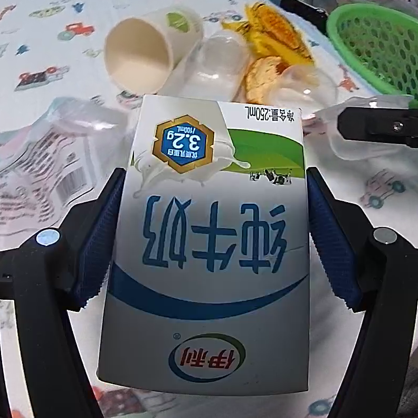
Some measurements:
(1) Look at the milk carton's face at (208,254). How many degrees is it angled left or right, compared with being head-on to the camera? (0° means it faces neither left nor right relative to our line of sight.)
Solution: Right by 3 degrees
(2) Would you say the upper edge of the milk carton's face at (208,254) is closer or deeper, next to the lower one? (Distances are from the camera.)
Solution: Deeper
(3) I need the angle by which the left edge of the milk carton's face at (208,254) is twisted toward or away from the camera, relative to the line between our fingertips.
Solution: Toward by 3 degrees
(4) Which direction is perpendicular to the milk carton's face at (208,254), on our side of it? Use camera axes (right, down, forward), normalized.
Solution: (0.05, -0.32, -0.95)
